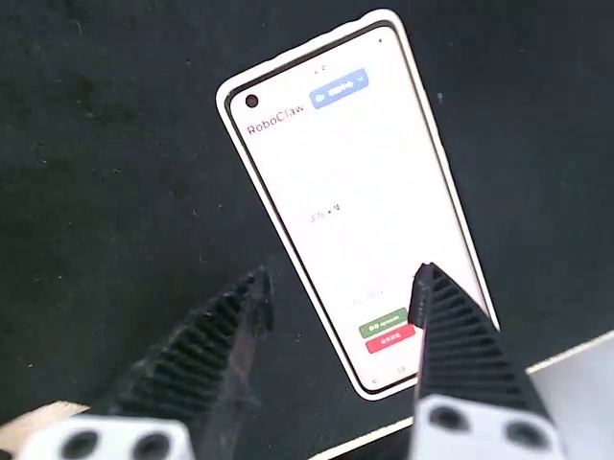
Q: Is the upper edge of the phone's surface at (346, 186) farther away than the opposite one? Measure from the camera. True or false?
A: False
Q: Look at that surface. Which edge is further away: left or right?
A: Right
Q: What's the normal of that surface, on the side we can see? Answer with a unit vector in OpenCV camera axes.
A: (0.11, 0.34, -0.93)
